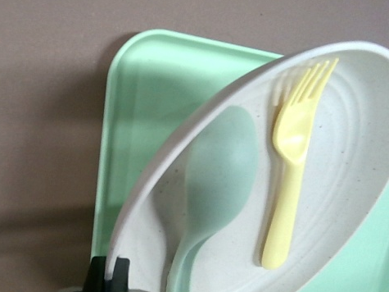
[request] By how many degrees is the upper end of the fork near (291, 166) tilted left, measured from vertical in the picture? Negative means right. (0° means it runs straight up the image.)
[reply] -8
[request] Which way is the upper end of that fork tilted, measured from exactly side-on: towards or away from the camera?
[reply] Towards.
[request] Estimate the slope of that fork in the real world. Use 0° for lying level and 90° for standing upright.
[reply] 12 degrees.
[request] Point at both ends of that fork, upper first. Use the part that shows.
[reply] (306, 58) and (276, 271)
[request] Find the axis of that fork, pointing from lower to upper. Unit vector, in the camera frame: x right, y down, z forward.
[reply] (-0.04, -0.89, -0.46)
